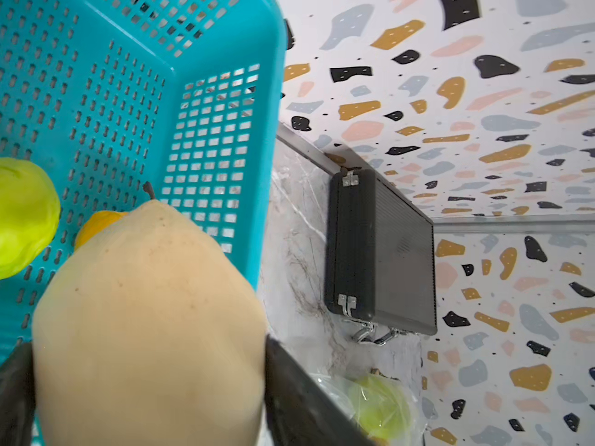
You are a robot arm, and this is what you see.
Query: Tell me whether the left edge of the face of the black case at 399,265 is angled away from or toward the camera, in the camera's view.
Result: Toward the camera.
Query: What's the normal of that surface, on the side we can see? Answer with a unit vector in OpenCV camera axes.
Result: x=0.87, y=-0.01, z=-0.49
